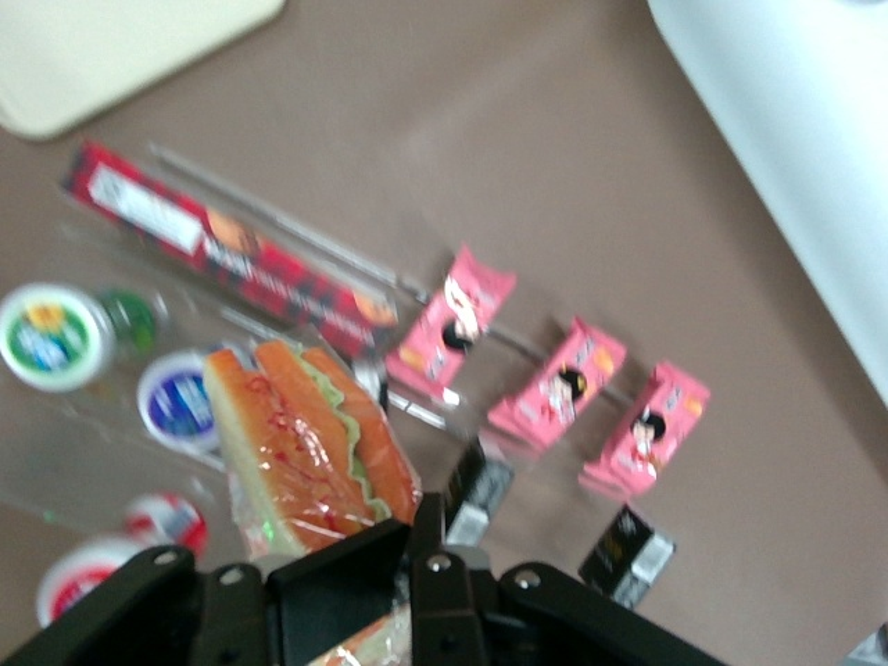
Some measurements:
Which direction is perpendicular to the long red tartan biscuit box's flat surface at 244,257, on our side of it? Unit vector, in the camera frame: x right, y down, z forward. x=0.11, y=0.12, z=-0.99
